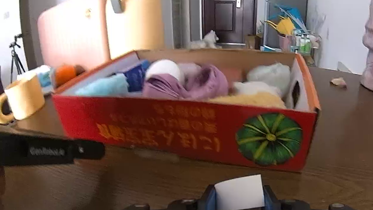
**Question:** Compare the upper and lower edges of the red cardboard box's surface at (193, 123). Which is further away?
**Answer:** the lower edge

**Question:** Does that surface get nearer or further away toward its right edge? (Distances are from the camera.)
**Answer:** nearer

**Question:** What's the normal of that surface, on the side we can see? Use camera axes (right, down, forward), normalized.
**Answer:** [-0.35, 0.48, -0.80]

